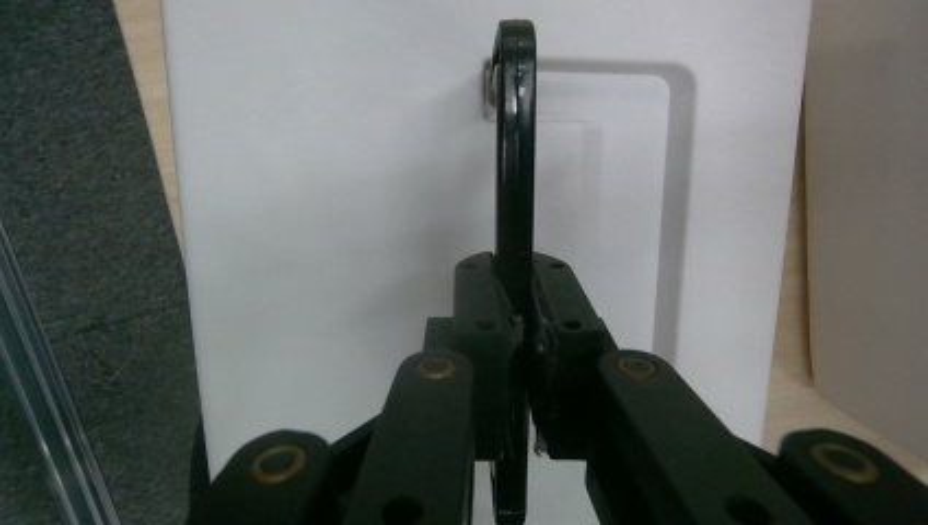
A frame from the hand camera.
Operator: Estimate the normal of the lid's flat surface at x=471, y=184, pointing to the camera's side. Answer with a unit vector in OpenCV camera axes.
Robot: [0.06, 0.20, -0.98]
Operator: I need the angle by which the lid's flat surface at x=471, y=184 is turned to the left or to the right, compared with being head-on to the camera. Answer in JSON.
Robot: {"direction": "right", "degrees": 4}
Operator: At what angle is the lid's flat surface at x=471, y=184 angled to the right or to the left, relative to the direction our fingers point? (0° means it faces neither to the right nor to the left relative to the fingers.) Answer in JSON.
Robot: {"direction": "right", "degrees": 3}
